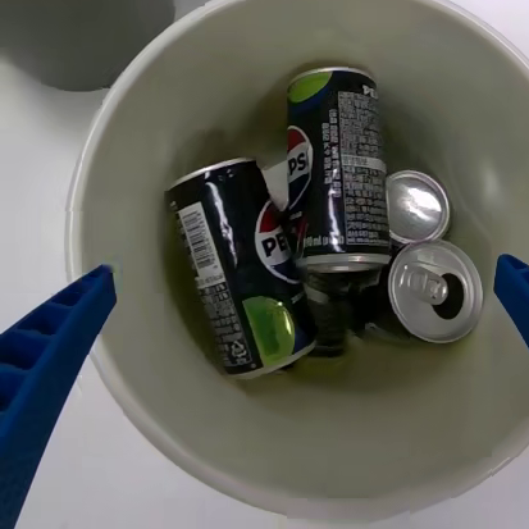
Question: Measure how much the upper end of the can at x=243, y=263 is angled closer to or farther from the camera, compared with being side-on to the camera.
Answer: 4° farther.

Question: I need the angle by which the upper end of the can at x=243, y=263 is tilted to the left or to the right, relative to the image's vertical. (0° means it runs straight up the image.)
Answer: 17° left.

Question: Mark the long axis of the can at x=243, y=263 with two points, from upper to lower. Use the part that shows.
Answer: x=213, y=164 and x=275, y=370

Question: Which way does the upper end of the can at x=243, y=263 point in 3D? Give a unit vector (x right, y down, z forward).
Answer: [-0.31, -0.95, 0.05]

